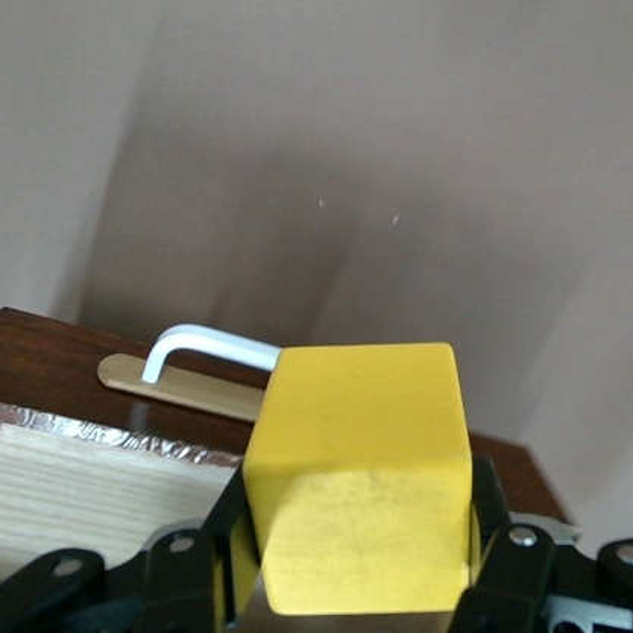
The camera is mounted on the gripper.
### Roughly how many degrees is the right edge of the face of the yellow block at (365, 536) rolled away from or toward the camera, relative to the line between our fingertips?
1° toward.

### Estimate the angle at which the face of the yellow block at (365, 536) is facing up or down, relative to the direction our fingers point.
16° down.

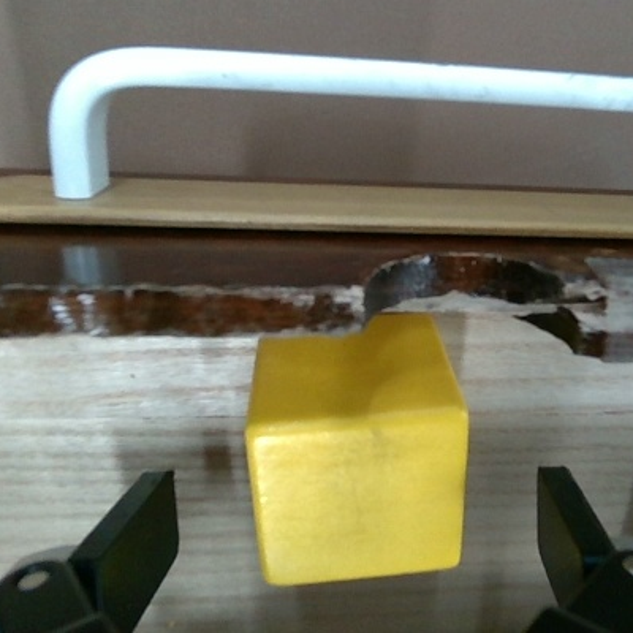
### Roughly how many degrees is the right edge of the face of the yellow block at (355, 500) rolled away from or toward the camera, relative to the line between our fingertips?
7° away.

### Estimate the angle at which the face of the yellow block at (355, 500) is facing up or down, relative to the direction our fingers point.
15° down.

